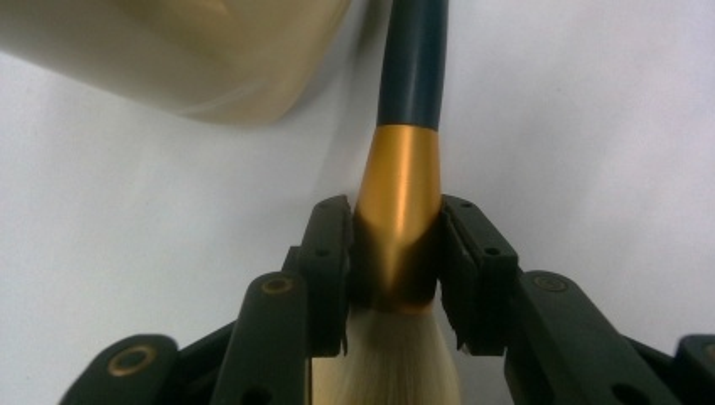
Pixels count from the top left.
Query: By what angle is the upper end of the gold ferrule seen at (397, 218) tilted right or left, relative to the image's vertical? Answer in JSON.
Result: {"direction": "right", "degrees": 3}
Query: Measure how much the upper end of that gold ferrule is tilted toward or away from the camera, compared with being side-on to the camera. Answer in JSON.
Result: {"direction": "away", "degrees": 1}
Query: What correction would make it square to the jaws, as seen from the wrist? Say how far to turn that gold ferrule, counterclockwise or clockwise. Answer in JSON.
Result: {"turn": "counterclockwise", "degrees": 3}
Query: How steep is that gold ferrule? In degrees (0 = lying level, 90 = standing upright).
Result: 6°
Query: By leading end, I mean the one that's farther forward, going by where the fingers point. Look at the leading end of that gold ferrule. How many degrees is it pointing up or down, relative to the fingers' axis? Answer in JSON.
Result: {"direction": "up", "degrees": 69}
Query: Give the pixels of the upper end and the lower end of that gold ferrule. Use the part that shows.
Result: (402, 126) and (393, 311)
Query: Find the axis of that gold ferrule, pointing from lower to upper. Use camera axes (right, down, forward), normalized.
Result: x=0.05, y=-1.00, z=0.06
